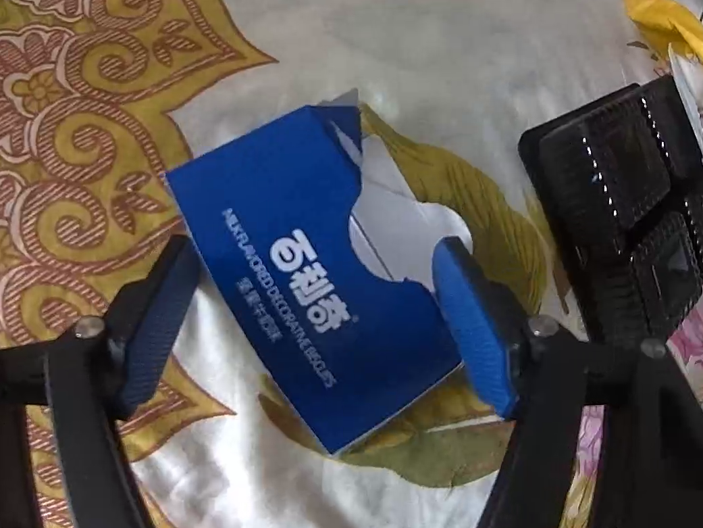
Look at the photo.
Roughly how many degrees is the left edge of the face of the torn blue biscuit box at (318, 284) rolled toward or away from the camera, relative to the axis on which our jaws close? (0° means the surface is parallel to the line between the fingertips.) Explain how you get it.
Normal (right, down, forward): x=0.18, y=-0.03, z=-0.98
Line between the fingertips: x=0.99, y=-0.01, z=0.10
Result: toward the camera by 4 degrees

